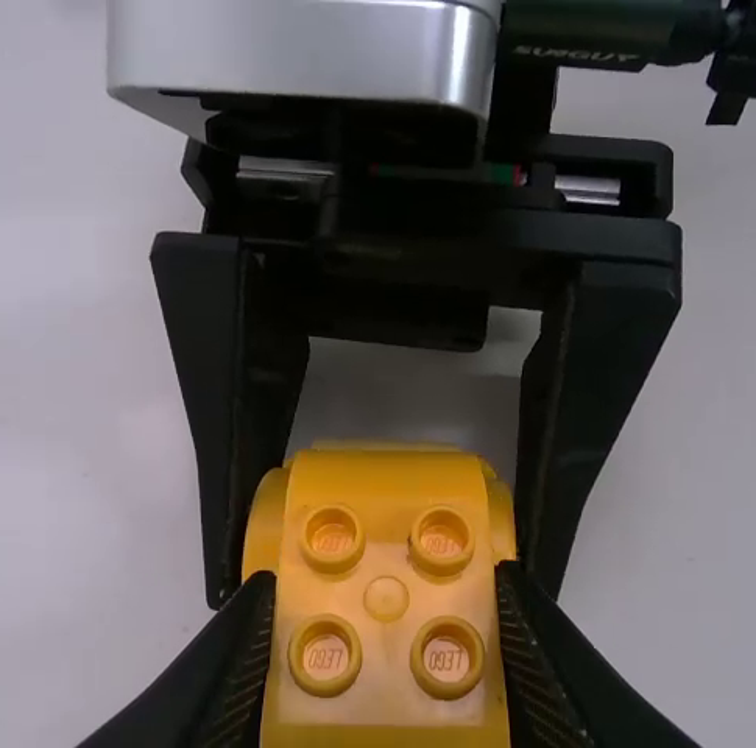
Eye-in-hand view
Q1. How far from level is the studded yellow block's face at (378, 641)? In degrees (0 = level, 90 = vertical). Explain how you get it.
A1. Normal (right, down, forward): [0.00, -0.60, -0.80]
Up: [-0.04, -0.60, -0.80]
Result: 2 degrees

